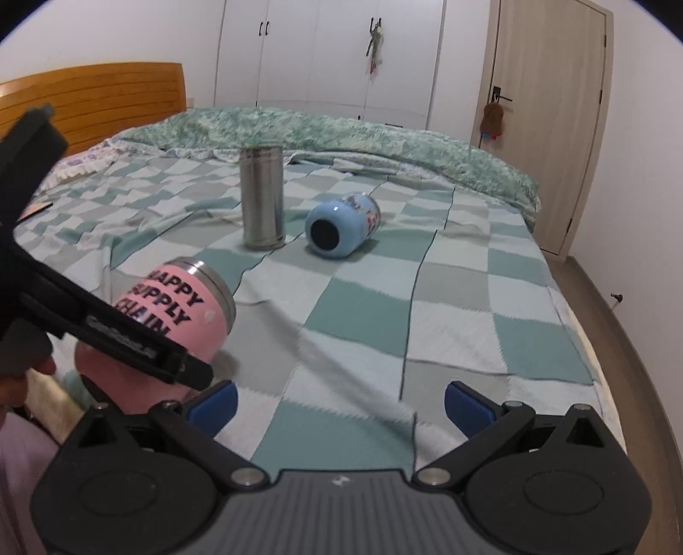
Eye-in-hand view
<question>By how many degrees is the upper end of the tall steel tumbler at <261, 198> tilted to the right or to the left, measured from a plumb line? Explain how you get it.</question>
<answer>Ends: upper <260, 146>; lower <264, 250>
Axis, lower to upper (right, down, forward): (0.02, -0.92, -0.40)
Up: (0.10, -0.86, -0.50)
Result: 3 deg left</answer>
